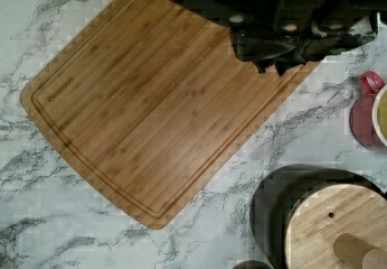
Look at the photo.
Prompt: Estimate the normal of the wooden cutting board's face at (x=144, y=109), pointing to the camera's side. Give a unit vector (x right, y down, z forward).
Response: [0.00, -0.02, -1.00]

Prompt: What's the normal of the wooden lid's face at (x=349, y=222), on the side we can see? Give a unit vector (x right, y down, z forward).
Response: [0.04, -0.09, -1.00]

